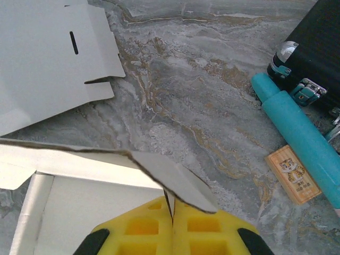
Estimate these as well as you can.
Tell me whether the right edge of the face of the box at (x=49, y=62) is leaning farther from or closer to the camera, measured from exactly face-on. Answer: Closer to the camera.
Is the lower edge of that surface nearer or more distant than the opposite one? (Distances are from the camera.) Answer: Nearer.
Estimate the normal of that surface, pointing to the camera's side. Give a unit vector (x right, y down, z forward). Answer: x=-0.13, y=-0.22, z=-0.97
